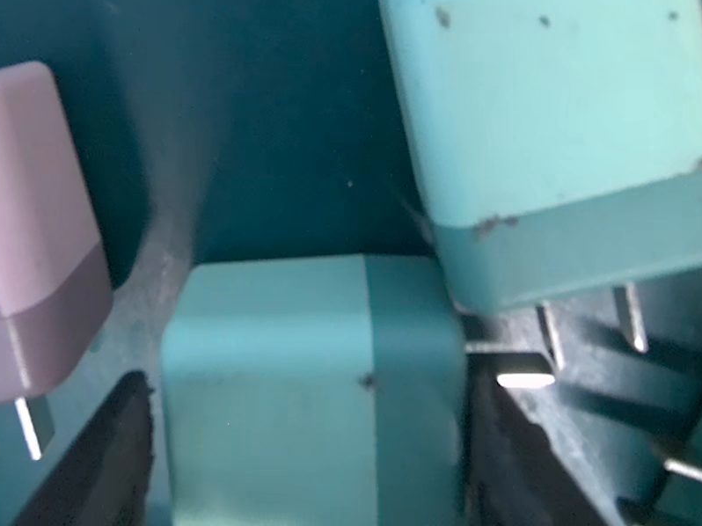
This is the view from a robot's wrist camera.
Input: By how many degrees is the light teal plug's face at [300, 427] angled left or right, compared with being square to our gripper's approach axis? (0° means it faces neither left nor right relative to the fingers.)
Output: left by 4°
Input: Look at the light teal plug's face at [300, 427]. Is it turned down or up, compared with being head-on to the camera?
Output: down
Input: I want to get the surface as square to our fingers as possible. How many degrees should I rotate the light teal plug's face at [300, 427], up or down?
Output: turn it down by 24°
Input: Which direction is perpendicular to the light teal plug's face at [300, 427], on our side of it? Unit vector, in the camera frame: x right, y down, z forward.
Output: [0.01, 0.40, -0.92]
